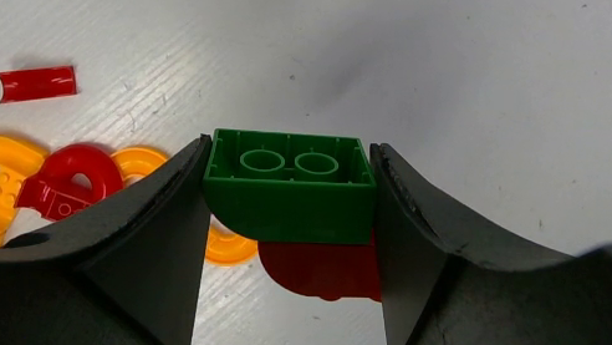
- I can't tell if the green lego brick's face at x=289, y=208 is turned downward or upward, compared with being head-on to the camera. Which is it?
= down
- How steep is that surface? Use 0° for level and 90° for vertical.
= 17°
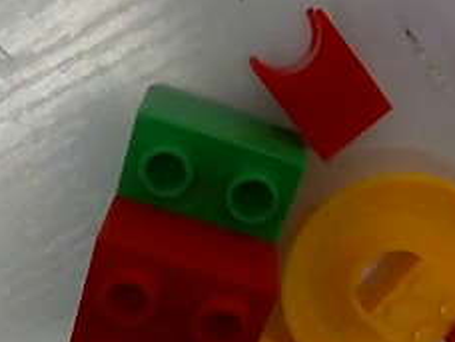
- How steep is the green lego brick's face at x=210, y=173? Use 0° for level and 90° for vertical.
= 8°
